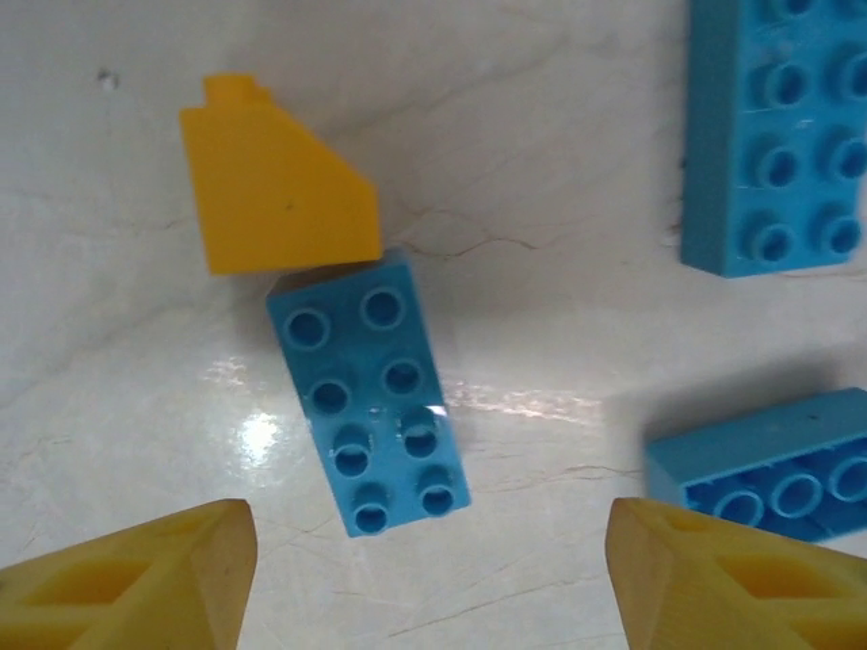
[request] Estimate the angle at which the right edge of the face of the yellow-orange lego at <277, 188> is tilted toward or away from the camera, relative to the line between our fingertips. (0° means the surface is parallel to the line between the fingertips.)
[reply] 5 degrees away
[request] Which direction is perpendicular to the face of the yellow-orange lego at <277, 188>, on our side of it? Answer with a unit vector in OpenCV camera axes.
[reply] x=0.10, y=0.31, z=-0.95
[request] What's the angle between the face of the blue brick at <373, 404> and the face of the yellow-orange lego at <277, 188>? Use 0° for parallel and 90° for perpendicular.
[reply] 3 degrees
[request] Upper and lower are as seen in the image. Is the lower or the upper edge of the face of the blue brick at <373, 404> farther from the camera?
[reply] lower
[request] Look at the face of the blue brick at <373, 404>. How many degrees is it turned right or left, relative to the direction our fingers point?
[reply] 8 degrees right
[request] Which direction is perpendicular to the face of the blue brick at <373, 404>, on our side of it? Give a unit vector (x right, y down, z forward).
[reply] x=0.15, y=0.32, z=-0.94
